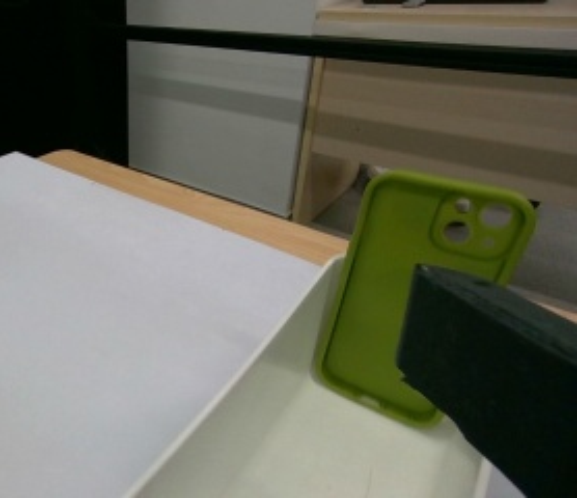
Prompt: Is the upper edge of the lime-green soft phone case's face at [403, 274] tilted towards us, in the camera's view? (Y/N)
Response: Y

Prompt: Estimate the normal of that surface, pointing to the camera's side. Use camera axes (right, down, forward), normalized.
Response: (-0.29, 0.34, -0.89)

